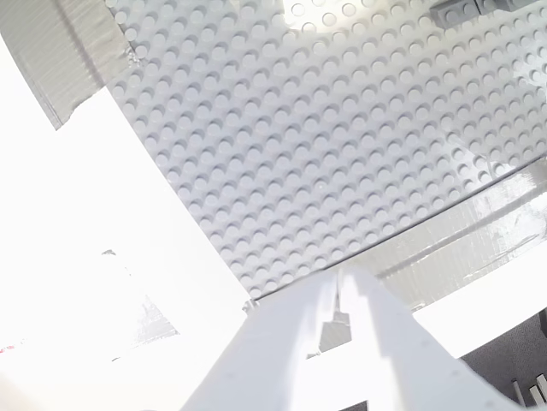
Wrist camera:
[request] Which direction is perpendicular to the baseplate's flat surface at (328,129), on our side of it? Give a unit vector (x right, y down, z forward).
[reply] x=0.02, y=0.46, z=-0.89
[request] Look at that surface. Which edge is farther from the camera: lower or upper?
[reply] lower
